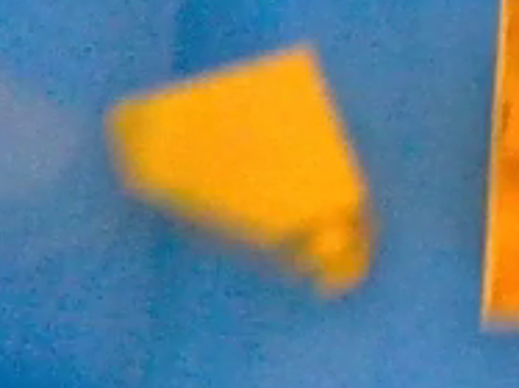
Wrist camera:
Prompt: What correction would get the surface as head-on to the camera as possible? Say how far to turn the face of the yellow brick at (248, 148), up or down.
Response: Turn it 13 degrees down

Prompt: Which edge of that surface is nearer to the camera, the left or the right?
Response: The right edge

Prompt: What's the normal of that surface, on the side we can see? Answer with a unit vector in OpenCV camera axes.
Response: x=-0.20, y=-0.18, z=-0.96

